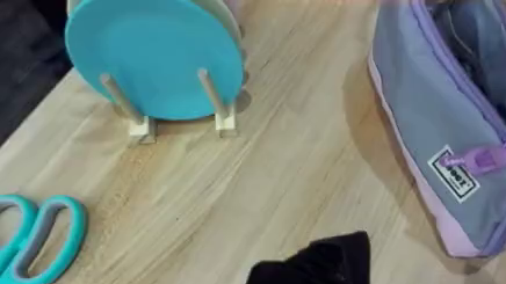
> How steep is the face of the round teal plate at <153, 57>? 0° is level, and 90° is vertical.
79 deg
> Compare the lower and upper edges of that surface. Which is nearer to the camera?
upper
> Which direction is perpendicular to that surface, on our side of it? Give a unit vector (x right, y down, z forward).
(0.00, 0.77, -0.64)
